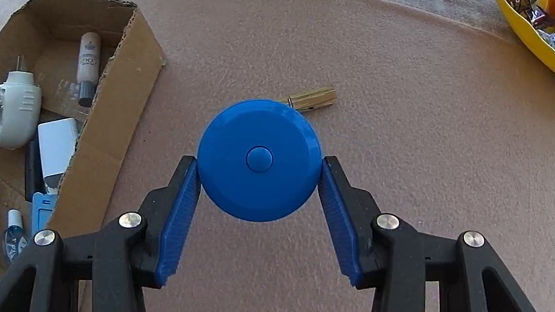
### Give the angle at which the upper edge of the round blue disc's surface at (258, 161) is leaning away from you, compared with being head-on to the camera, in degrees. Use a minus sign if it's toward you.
2

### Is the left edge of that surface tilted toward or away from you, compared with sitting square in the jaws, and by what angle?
0°.

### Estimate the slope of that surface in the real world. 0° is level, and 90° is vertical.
13°.

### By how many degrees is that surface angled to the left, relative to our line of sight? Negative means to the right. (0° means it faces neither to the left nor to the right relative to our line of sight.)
0

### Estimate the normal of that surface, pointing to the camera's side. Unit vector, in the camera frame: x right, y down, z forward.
[0.07, -0.05, -1.00]

